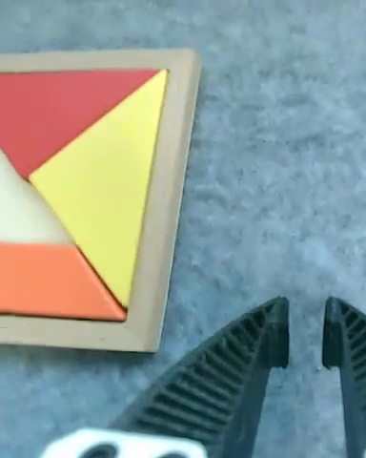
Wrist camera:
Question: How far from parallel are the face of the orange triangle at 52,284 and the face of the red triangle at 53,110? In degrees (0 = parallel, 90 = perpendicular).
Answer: 1 deg

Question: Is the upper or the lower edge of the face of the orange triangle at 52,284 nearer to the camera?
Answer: Lower

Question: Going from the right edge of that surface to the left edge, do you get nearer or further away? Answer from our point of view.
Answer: Further away

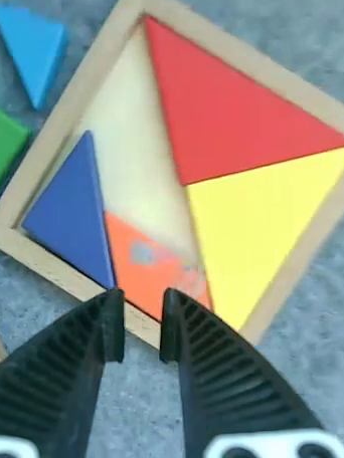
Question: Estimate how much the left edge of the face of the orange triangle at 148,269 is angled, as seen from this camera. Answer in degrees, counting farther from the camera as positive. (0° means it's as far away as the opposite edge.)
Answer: 4

